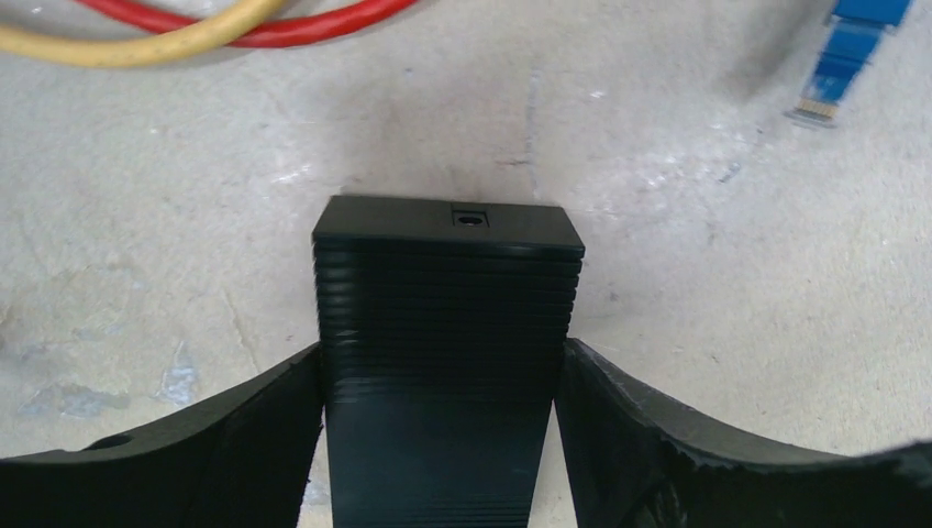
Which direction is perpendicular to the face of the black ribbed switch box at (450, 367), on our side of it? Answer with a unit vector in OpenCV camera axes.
[0.04, 0.43, -0.90]
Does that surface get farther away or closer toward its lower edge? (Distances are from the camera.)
Farther away
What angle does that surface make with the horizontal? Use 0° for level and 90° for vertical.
3°
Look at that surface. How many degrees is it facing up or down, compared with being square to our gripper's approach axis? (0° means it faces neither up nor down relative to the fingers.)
22° up
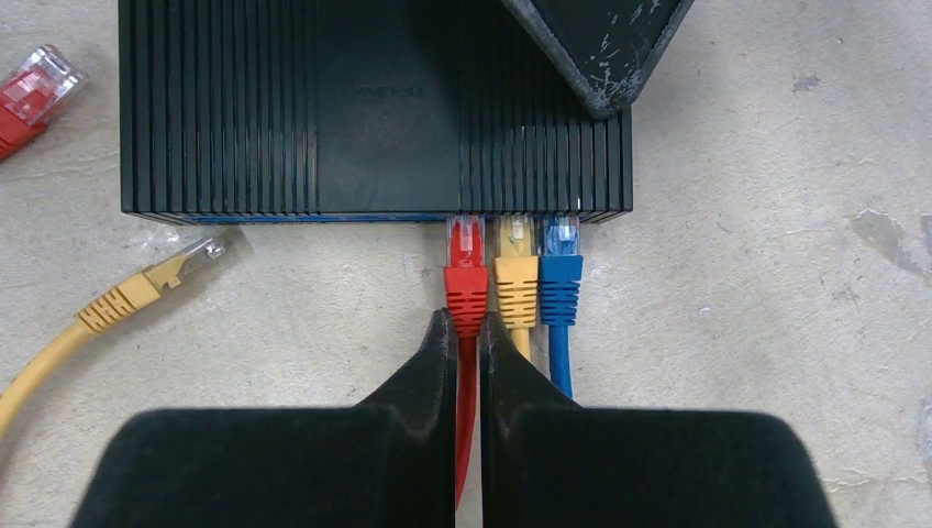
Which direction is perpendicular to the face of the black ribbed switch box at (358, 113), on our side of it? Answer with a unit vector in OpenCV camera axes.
[0.06, 0.02, -1.00]
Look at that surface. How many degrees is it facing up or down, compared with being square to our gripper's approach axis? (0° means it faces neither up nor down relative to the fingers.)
45° up
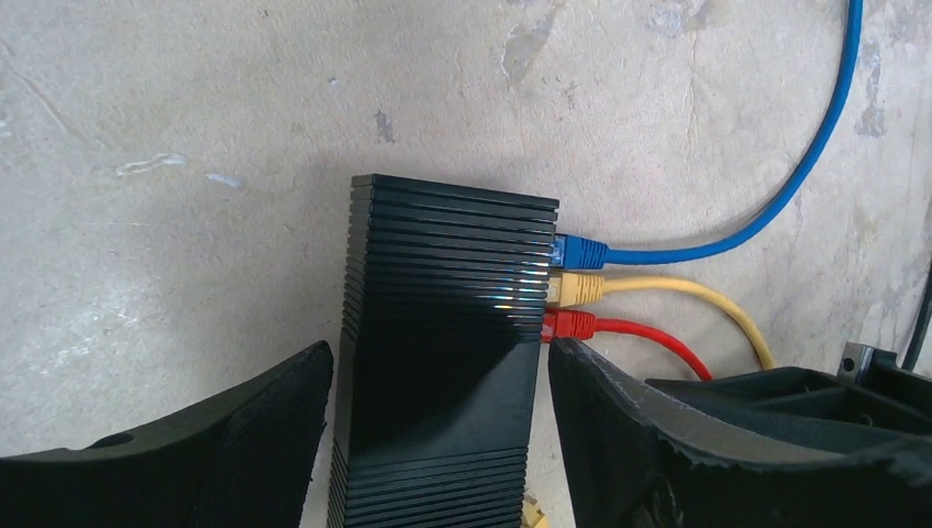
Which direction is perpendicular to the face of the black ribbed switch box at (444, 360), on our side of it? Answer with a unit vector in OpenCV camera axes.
[0.42, 0.12, -0.90]
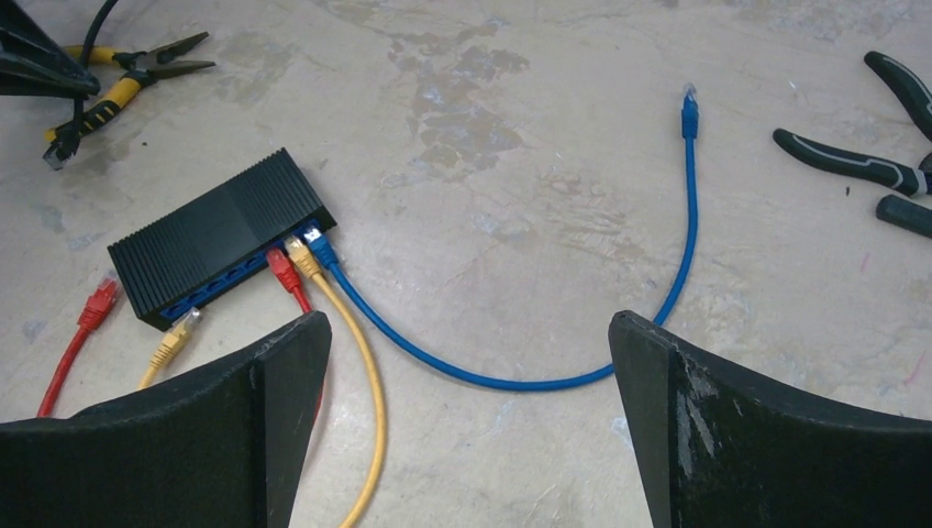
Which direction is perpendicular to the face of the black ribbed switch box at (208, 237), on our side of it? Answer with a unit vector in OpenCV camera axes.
[-0.05, -0.40, -0.91]
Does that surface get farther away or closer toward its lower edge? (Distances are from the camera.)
Closer
